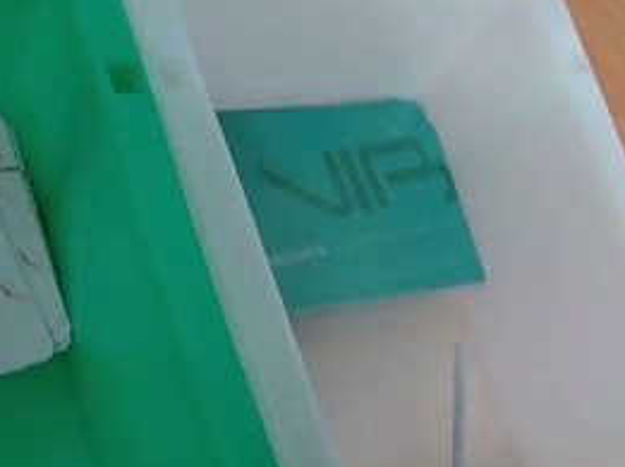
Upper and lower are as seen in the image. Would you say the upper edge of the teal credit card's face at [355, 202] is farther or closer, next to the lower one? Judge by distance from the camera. farther
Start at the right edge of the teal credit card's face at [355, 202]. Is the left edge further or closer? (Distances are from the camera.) closer
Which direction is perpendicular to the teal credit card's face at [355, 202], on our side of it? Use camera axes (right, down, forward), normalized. x=0.39, y=-0.42, z=-0.82
